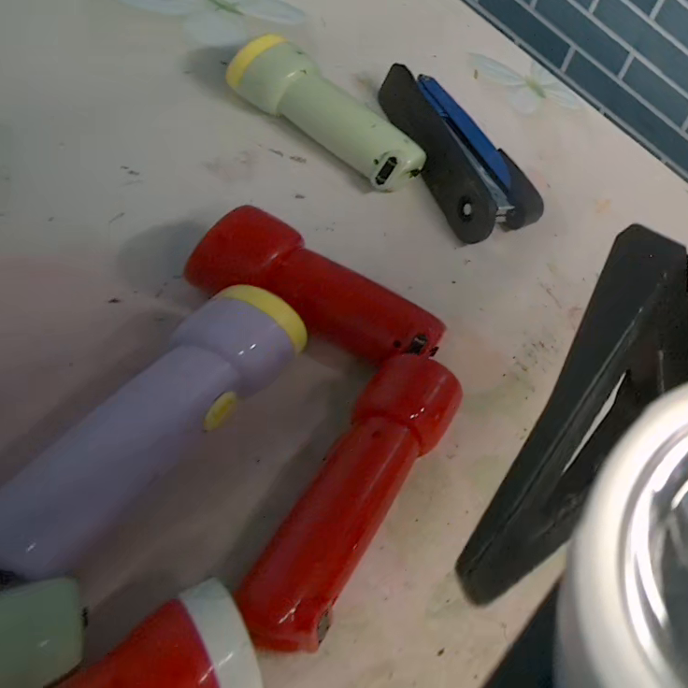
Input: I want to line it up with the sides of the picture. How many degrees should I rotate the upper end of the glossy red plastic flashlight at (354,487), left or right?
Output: Turn it left by 30°.
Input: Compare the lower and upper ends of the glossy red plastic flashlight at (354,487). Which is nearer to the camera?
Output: Lower.
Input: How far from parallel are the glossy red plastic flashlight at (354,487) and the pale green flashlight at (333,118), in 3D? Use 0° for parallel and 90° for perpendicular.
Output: 78°.
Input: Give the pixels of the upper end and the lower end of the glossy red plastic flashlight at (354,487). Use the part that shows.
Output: (430,358) and (260,647)
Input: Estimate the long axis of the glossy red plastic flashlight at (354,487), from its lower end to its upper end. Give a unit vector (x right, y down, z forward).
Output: [0.47, -0.74, 0.49]
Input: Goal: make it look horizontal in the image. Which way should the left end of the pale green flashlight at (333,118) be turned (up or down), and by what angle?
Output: Turn it down by 36°.
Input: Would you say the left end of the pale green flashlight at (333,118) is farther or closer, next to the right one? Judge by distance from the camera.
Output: Farther.
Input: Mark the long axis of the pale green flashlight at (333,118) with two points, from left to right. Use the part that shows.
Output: (240,50) and (414,178)
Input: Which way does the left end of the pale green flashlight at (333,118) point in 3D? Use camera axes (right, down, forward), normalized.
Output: [-0.76, -0.61, 0.23]
